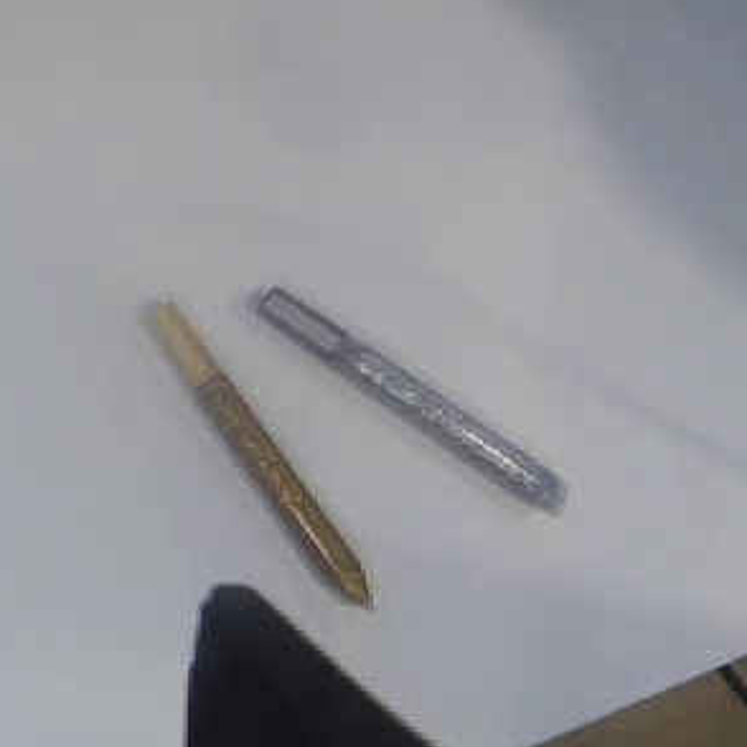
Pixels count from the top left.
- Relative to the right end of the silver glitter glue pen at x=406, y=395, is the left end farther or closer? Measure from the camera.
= Closer
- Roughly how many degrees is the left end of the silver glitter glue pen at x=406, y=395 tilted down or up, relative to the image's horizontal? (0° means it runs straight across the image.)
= Up by 35 degrees
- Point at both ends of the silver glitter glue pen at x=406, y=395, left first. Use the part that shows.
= x=262, y=295 and x=564, y=504
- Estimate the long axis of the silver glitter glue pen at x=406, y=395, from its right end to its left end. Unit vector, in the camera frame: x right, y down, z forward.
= x=-0.79, y=-0.58, z=-0.18
